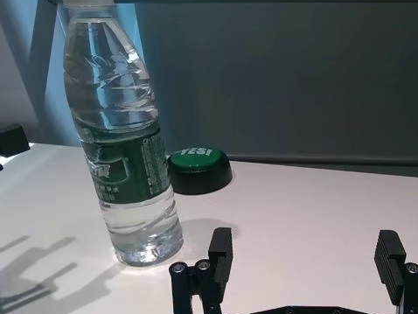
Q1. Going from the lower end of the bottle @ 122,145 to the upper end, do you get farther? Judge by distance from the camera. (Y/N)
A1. N

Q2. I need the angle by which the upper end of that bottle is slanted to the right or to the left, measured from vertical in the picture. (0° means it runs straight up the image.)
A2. to the left by 13 degrees

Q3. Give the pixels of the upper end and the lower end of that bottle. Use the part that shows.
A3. 90,6 and 151,264

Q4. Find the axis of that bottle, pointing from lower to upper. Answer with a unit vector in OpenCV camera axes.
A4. (-0.10, -0.94, -0.34)

